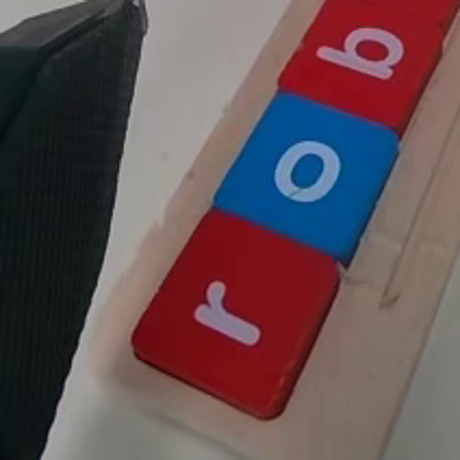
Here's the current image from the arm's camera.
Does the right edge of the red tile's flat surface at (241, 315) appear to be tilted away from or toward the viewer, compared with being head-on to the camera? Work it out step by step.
Normal (right, down, forward): (-0.20, -0.41, -0.89)
Result: toward
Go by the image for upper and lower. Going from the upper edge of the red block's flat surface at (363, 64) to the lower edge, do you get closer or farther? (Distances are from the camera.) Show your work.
Normal (right, down, forward): (-0.20, -0.43, -0.88)
Result: closer
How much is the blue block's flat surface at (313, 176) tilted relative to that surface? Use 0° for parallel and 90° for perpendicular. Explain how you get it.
Normal (right, down, forward): (-0.20, -0.43, -0.88)
Other normal: (-0.20, -0.43, -0.88)
Result: 0°
